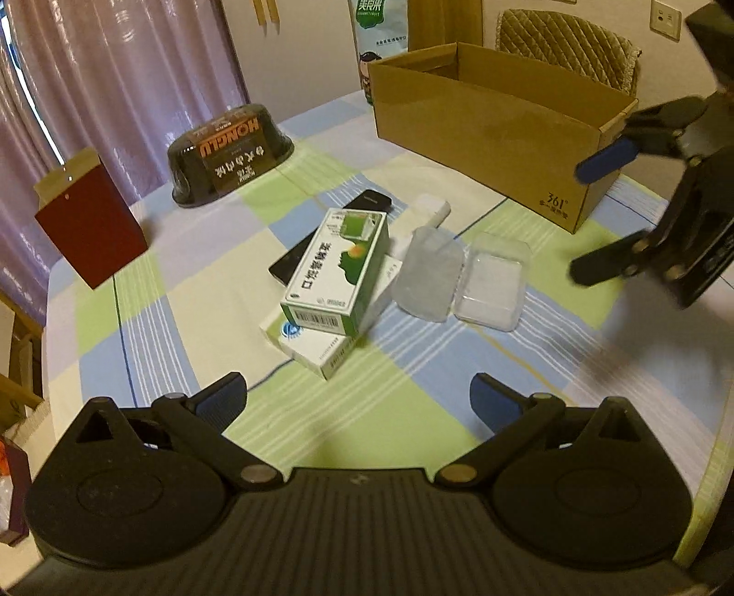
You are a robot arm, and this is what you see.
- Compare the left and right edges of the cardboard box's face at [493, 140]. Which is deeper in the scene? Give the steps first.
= Normal (right, down, forward): x=-0.76, y=0.58, z=-0.29
Result: the left edge
